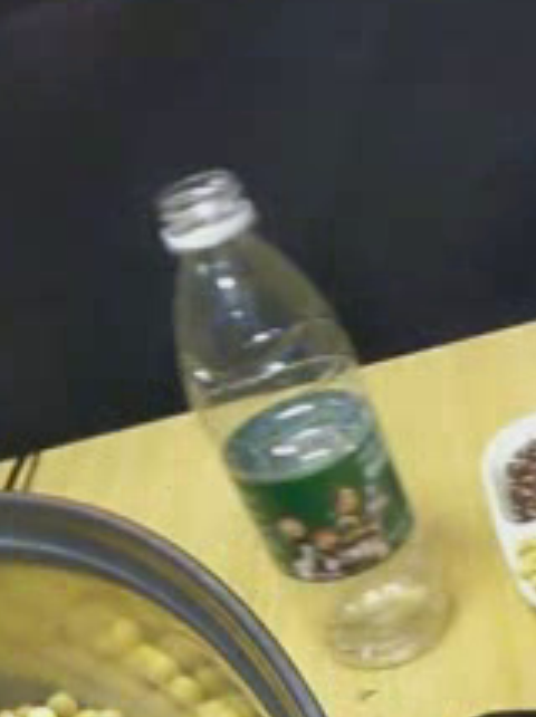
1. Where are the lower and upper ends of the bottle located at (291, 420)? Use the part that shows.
(404, 660) and (189, 176)
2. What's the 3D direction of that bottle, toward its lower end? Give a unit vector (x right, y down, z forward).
[0.34, 0.89, 0.29]
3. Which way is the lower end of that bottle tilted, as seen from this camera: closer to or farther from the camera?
Farther from the camera
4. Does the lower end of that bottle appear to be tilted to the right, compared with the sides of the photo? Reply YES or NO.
YES
